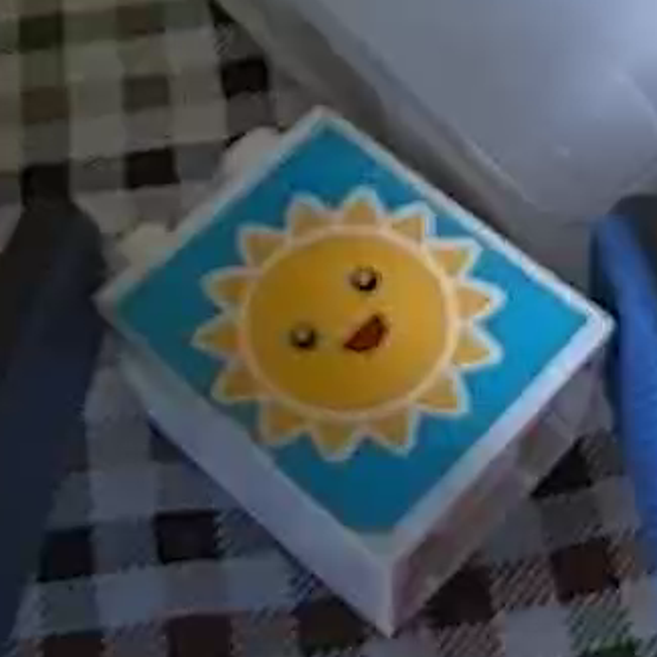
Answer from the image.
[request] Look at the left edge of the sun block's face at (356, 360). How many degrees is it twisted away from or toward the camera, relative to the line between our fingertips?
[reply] Away from the camera by 3 deg
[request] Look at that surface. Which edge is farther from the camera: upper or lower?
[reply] The upper edge
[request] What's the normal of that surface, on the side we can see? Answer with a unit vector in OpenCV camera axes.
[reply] (-0.05, -0.41, -0.91)
